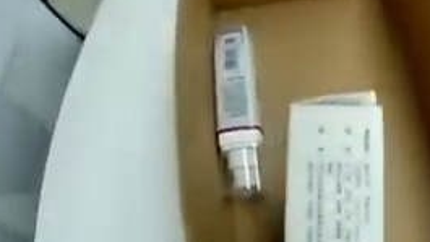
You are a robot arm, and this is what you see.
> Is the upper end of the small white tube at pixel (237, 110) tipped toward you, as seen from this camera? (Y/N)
N
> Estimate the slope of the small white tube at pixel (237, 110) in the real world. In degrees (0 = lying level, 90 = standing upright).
3°
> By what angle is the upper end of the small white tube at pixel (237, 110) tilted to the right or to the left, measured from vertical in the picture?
6° left
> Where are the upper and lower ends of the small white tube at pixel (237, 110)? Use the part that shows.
(231, 26) and (248, 194)
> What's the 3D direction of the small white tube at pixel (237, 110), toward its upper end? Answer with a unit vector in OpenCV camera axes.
[-0.07, -0.95, 0.30]
